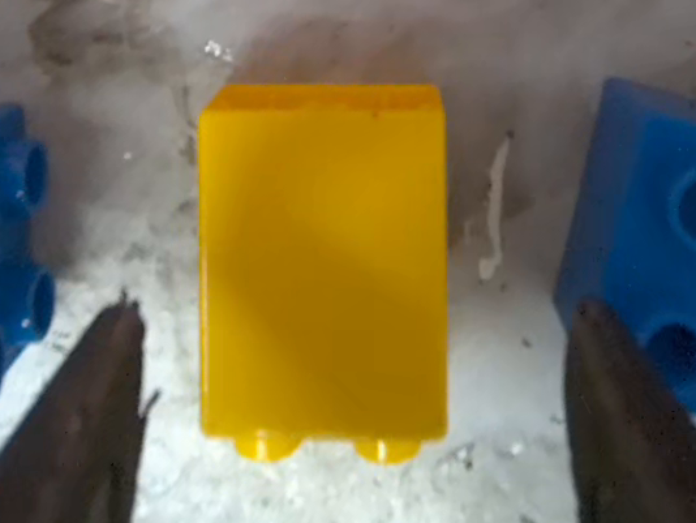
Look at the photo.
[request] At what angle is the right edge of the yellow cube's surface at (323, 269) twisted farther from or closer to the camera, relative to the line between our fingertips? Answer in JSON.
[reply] {"direction": "closer", "degrees": 3}
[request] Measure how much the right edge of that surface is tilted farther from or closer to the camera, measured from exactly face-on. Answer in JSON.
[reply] {"direction": "closer", "degrees": 5}
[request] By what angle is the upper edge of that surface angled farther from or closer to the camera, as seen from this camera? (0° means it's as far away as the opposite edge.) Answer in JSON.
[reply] {"direction": "closer", "degrees": 20}
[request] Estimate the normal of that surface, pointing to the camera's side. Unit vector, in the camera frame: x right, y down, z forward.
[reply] [-0.06, 0.33, -0.94]
